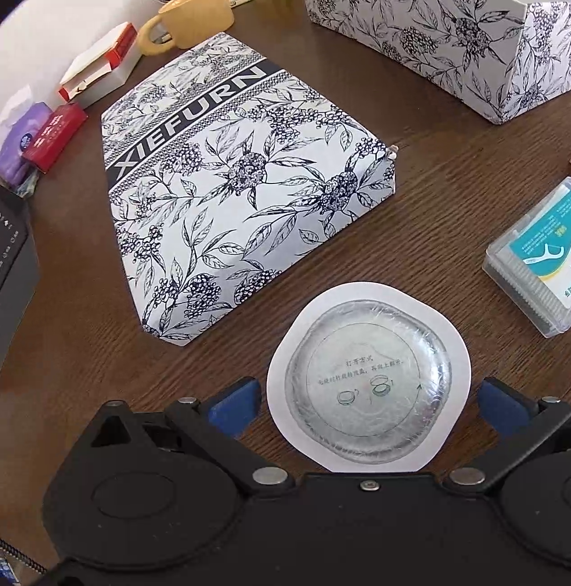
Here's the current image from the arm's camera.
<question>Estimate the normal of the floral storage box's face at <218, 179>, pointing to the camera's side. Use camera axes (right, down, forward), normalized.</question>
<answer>(-0.31, -0.34, -0.89)</answer>
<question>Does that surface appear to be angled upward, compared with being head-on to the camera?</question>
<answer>yes</answer>
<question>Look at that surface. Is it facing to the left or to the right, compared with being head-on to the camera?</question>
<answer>left</answer>
